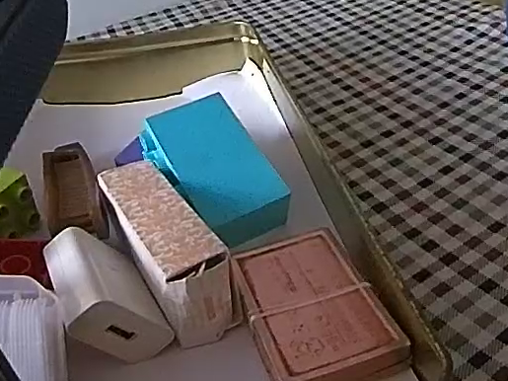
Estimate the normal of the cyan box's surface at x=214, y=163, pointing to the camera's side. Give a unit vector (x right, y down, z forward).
(0.04, -0.47, -0.88)
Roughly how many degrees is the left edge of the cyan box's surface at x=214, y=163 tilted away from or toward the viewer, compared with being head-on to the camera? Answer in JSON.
{"direction": "none", "degrees": 0}
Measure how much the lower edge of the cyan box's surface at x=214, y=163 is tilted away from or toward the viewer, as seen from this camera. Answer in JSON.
{"direction": "toward", "degrees": 31}
